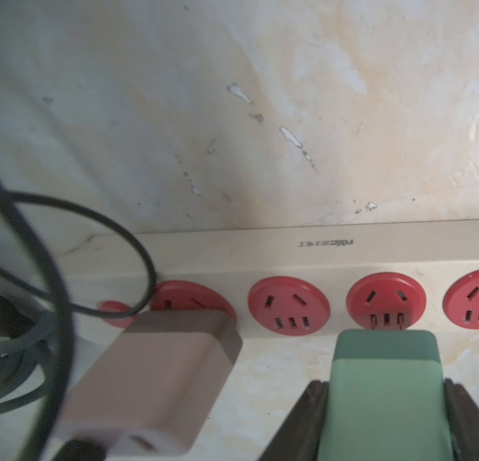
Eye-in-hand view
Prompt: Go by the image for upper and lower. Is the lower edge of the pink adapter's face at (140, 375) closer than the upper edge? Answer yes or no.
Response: Yes

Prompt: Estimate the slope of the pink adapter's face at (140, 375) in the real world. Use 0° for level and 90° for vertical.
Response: 89 degrees

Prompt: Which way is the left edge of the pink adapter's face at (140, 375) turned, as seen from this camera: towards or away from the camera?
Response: Away from the camera

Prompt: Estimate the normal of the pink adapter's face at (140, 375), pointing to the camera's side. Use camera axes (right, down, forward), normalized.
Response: x=-0.31, y=-0.80, z=-0.51

